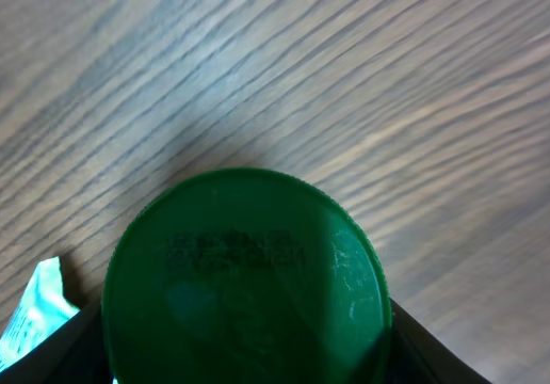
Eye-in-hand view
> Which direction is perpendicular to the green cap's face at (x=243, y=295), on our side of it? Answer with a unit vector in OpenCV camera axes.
[0.13, -0.21, -0.97]
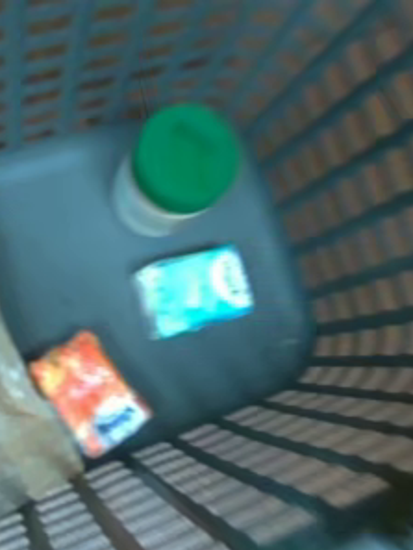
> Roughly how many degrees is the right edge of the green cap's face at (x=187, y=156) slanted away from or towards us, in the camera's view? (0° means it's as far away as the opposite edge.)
away from us by 19 deg
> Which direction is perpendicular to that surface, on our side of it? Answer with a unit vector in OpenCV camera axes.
[0.34, -0.16, -0.93]
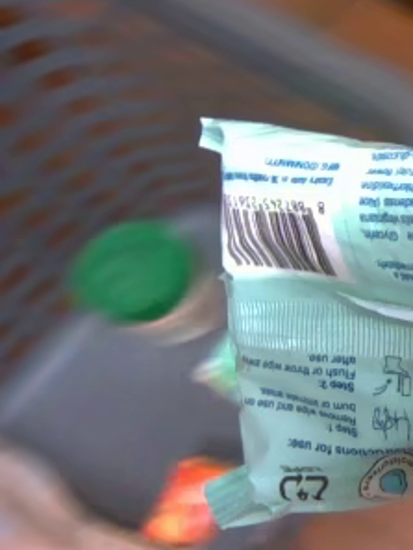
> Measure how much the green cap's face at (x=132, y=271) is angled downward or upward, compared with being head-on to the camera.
upward by 20 deg
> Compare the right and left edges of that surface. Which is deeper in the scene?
the left edge
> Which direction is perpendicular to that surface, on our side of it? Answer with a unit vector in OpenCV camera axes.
[-0.33, -0.30, -0.90]
